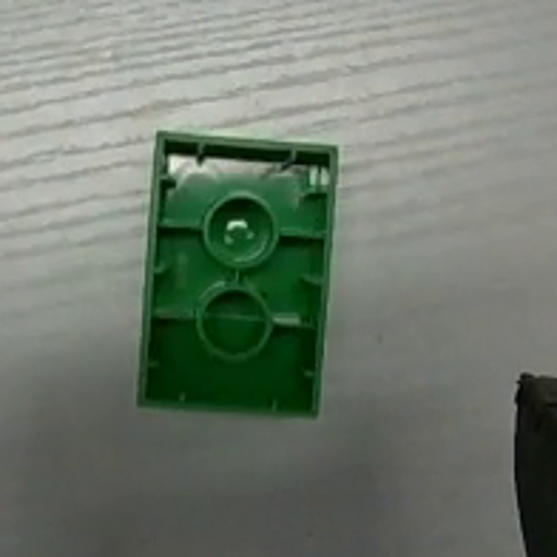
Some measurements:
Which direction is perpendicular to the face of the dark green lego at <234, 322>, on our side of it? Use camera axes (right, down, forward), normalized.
x=0.05, y=-0.02, z=-1.00
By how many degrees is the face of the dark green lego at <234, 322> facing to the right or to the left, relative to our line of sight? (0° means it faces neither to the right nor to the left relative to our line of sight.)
Right by 1 degree.
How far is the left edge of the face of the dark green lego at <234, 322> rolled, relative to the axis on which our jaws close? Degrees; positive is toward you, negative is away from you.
4
